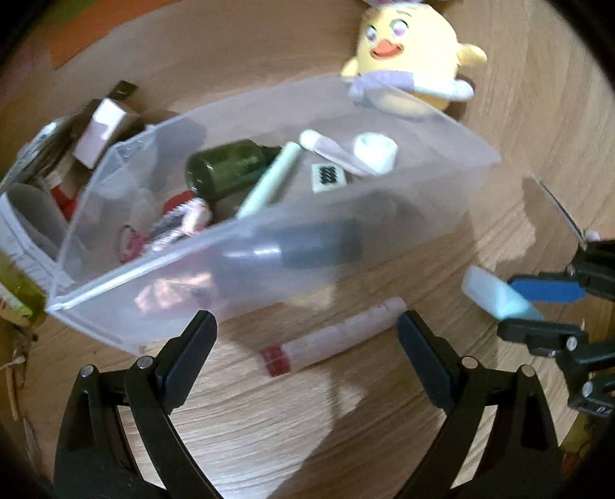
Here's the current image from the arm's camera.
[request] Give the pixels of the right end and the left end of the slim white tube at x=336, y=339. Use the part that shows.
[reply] x=405, y=305 and x=265, y=367
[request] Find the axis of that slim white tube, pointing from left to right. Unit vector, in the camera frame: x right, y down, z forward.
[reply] [0.92, -0.33, 0.20]
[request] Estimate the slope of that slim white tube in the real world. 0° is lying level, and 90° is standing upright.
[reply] 3 degrees
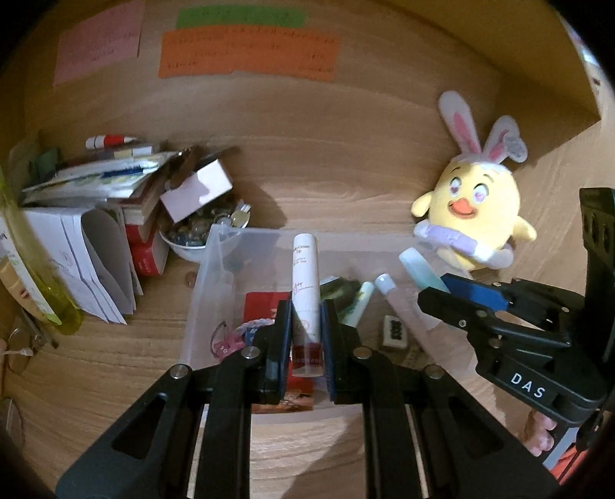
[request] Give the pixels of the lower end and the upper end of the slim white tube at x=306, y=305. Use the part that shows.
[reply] x=307, y=376 and x=305, y=233
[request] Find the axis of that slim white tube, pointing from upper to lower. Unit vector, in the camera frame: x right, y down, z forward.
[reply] [0.01, 0.80, -0.60]
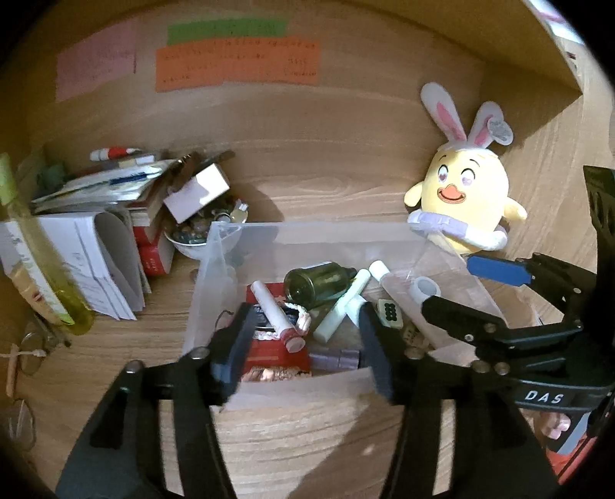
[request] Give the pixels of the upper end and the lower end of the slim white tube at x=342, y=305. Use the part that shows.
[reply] x=367, y=269 and x=317, y=340
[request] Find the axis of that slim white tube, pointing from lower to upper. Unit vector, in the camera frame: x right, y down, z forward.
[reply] [0.55, -0.51, 0.66]
